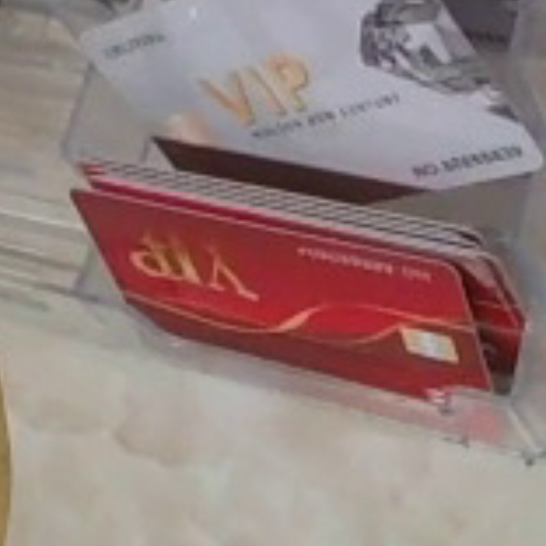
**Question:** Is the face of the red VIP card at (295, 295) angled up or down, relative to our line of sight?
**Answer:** down

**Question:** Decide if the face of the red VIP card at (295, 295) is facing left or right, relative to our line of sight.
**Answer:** left

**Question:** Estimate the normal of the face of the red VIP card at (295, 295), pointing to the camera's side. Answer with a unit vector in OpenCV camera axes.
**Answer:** (-0.43, 0.77, -0.48)

